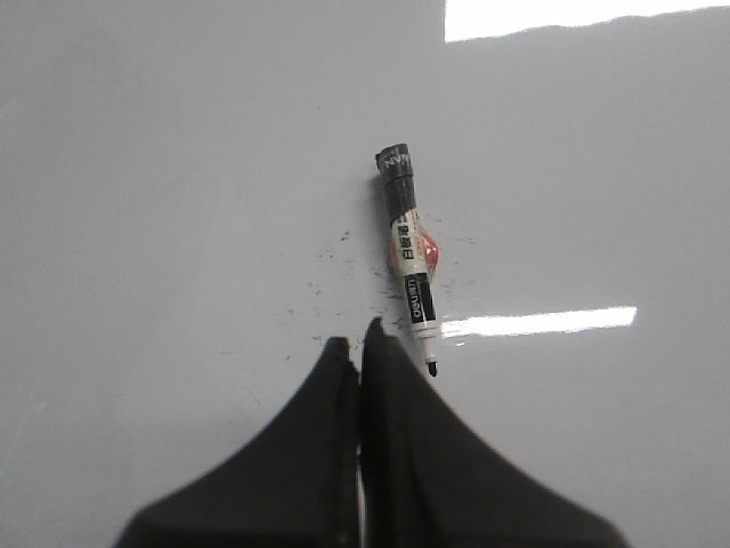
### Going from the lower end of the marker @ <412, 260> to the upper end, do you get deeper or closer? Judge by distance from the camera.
Deeper

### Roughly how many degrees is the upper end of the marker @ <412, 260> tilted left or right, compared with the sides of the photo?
Left by 10°

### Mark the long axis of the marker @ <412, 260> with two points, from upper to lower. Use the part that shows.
<391, 145> and <434, 376>

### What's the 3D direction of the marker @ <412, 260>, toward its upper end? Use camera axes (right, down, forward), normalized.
[-0.16, -0.98, 0.15]

